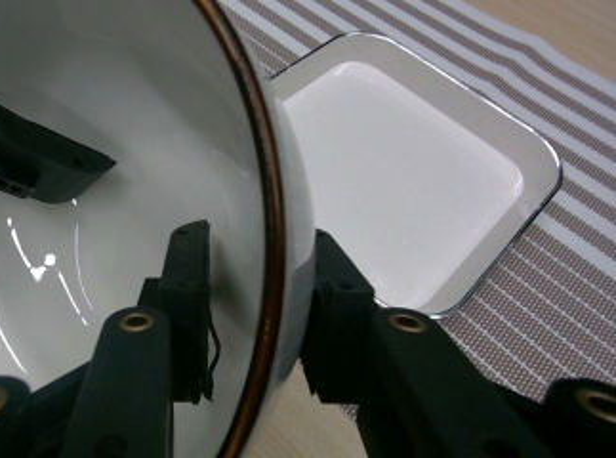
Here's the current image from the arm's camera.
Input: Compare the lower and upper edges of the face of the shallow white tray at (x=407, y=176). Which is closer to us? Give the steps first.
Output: Normal (right, down, forward): x=0.24, y=-0.47, z=-0.85
Result: the lower edge
